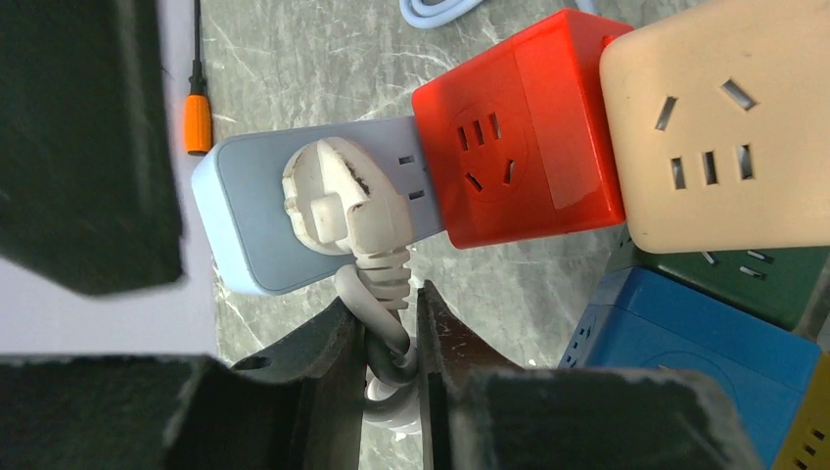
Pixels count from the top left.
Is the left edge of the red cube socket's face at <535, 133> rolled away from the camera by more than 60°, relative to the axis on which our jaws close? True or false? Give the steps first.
Normal (right, down, forward): [-0.67, 0.25, -0.70]
Line between the fingertips: [1.00, 0.01, 0.00]
Result: false
